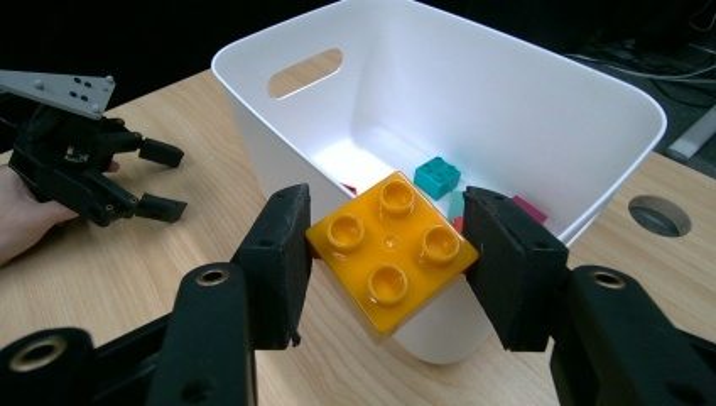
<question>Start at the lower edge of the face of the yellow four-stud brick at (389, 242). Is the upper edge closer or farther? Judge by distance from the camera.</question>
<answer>farther</answer>
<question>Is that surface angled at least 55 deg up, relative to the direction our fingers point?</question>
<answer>no</answer>
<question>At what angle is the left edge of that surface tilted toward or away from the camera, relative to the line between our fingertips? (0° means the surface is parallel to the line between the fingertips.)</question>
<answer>0 deg</answer>
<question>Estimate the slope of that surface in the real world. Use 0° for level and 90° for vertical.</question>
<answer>14 deg</answer>
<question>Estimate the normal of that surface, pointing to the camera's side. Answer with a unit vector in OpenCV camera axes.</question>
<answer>x=0.00, y=-0.46, z=-0.89</answer>
